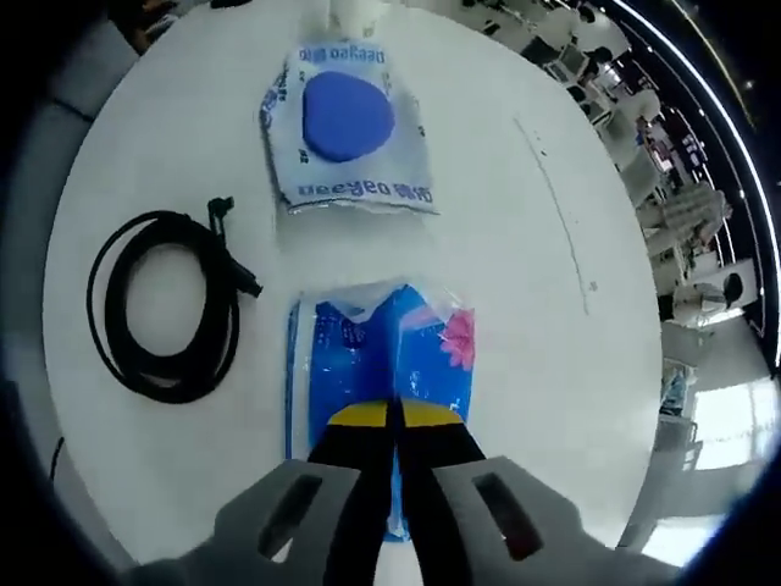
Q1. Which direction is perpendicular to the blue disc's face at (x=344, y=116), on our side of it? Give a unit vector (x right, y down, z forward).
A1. x=0.31, y=-0.15, z=-0.94

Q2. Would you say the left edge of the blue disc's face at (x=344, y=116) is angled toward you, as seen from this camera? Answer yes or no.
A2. yes

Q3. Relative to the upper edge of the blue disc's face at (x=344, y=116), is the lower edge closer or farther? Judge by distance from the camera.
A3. closer

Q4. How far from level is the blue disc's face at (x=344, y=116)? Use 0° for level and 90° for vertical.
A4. 3°

